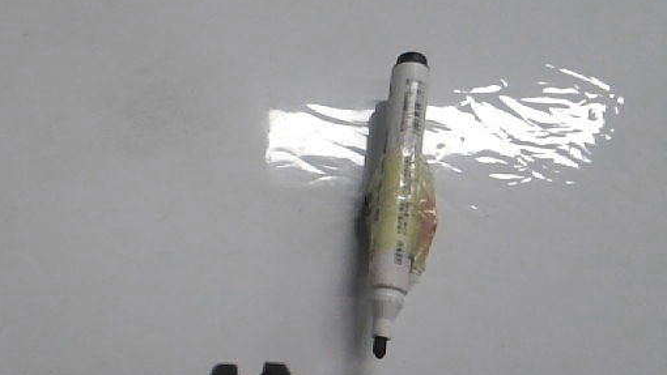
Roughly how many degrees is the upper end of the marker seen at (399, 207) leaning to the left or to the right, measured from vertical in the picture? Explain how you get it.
Ends: upper (416, 52); lower (384, 358)
Result: 6 degrees to the right
